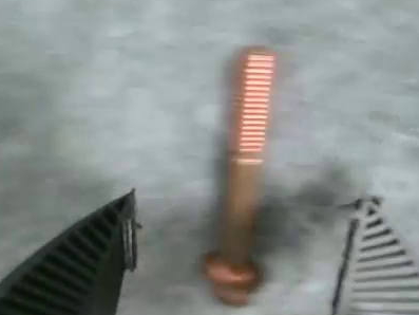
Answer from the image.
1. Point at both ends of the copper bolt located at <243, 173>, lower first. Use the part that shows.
<228, 304> and <257, 47>
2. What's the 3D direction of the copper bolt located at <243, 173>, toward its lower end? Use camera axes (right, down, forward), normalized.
(-0.09, 0.93, 0.35)
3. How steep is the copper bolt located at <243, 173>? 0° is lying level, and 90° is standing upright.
4 degrees
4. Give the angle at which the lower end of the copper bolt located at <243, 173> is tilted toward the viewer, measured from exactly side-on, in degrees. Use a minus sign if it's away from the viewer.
-24
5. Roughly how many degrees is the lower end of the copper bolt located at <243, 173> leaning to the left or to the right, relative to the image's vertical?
6 degrees left
